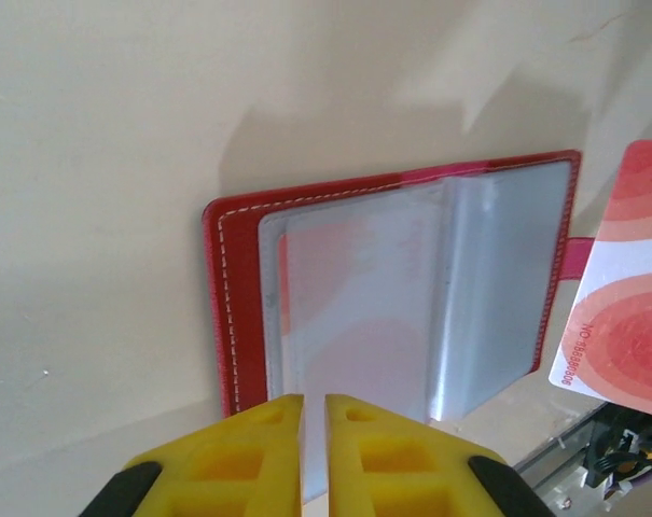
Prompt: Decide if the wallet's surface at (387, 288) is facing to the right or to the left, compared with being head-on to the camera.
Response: Right

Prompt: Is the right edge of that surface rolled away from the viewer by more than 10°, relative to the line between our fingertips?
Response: Yep

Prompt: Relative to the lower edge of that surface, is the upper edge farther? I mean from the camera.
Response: Nope

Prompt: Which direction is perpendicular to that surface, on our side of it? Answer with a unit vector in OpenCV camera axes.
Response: [0.56, 0.28, -0.78]

